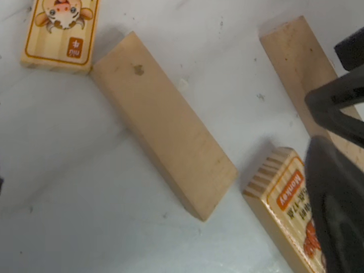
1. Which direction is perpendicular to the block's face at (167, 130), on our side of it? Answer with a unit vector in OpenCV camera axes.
[0.40, 0.00, -0.92]
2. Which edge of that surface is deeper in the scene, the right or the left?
the right edge
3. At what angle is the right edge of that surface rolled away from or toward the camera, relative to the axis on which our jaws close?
away from the camera by 19 degrees
